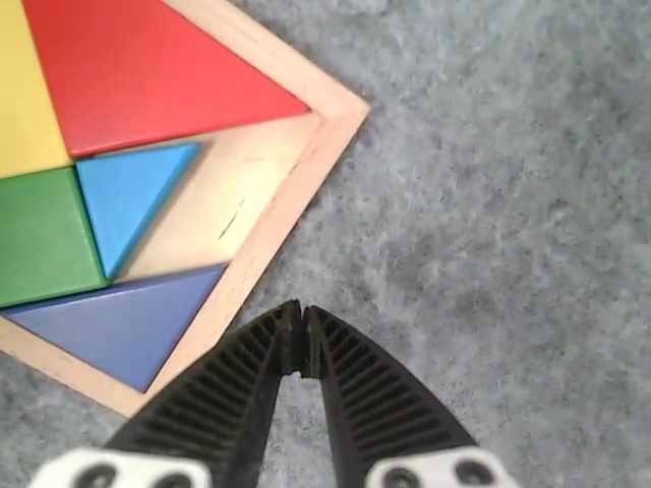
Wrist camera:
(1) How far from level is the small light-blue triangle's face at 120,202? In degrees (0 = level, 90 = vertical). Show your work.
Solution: Normal (right, down, forward): x=0.04, y=0.18, z=-0.98
Up: x=0.05, y=0.18, z=-0.98
Result: 0°.
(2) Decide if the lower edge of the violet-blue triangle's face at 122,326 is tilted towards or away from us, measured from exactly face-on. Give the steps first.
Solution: Normal (right, down, forward): x=0.05, y=0.18, z=-0.98
Result: Away.
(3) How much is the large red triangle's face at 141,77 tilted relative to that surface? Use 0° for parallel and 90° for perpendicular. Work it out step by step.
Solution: Normal (right, down, forward): x=0.04, y=0.19, z=-0.98
Other normal: x=0.05, y=0.18, z=-0.98
Result: 1°.
